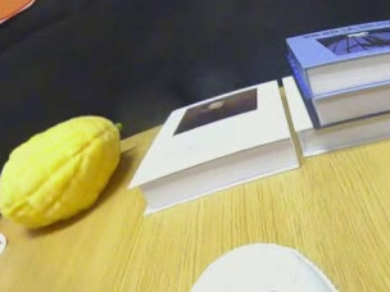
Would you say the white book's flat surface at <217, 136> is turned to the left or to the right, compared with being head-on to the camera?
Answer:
left
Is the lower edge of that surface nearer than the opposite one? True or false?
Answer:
true
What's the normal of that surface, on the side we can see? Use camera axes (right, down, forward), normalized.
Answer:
(-0.39, -0.86, -0.32)
